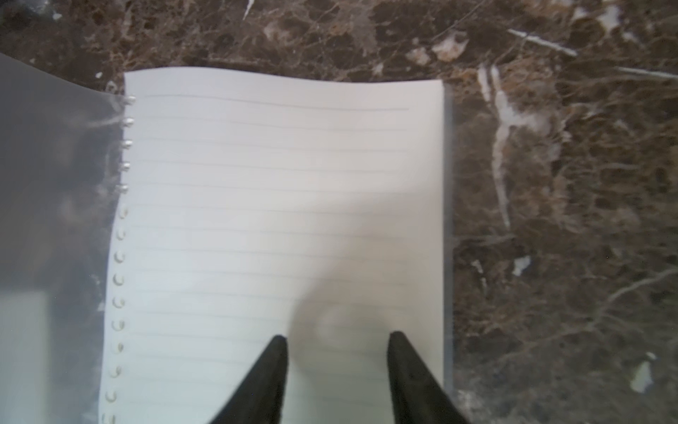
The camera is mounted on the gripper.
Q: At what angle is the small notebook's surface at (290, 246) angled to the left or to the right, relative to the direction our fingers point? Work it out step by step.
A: Normal (right, down, forward): (-0.08, -0.09, -0.99)
Fingers: (0.00, -0.45, 0.89)
Result: 6° left.
